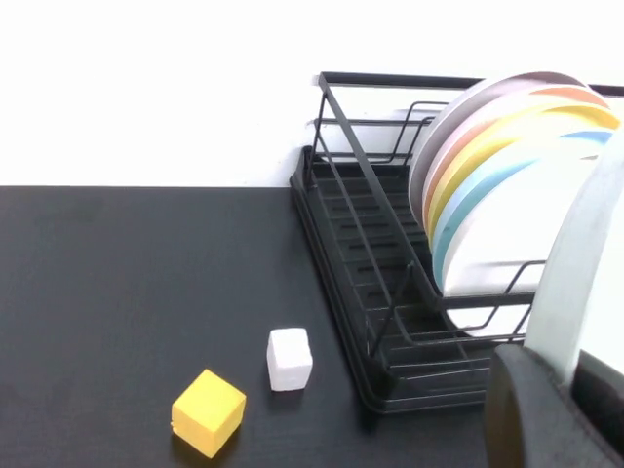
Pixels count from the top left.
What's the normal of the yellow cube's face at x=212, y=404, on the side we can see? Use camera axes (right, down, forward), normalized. (0.19, -0.72, -0.67)
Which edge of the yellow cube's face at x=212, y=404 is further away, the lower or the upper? the upper edge
